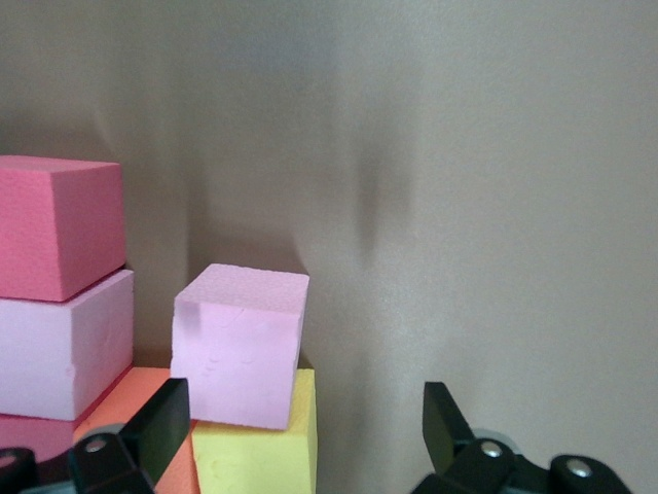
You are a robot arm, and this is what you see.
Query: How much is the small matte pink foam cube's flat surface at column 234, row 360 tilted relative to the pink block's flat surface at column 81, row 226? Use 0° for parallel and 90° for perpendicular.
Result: 90°
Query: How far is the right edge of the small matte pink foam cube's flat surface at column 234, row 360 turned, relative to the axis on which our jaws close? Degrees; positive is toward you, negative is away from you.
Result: 1
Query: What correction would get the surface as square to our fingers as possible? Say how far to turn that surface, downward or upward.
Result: Turn it 8° up
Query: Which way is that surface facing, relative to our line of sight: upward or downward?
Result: Down
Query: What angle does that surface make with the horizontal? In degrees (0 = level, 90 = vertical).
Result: 2°
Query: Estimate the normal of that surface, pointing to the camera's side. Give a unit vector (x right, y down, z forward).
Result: (-0.02, 0.22, -0.98)
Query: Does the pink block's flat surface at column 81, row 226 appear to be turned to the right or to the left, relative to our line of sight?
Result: Right
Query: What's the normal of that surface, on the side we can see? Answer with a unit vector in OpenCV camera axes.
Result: (1.00, 0.06, 0.00)
